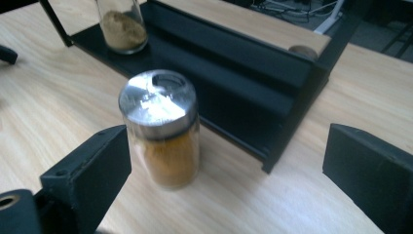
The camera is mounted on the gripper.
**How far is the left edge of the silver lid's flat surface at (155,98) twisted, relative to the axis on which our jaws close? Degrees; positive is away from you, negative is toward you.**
1

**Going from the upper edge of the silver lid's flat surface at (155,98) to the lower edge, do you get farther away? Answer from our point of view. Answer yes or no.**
No

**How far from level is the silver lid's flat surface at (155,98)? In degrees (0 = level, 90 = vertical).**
6 deg

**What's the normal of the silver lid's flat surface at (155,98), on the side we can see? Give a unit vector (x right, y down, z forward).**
(0.00, -0.58, -0.81)

